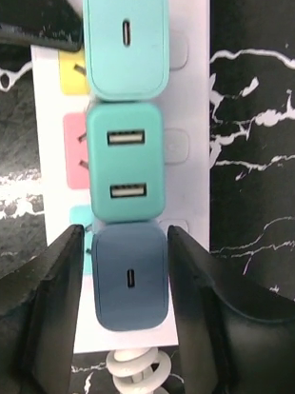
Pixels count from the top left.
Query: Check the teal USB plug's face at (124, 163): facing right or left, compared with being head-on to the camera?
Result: Right.
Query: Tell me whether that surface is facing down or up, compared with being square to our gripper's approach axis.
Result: Up.
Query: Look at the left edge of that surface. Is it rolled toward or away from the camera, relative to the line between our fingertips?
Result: Toward the camera.
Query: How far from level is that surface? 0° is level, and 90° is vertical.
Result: 5°.
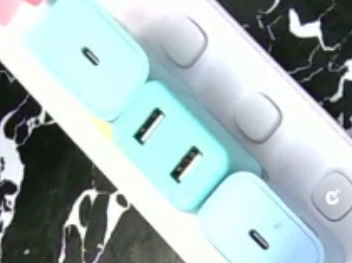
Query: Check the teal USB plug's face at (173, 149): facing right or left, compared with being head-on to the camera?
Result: Left.
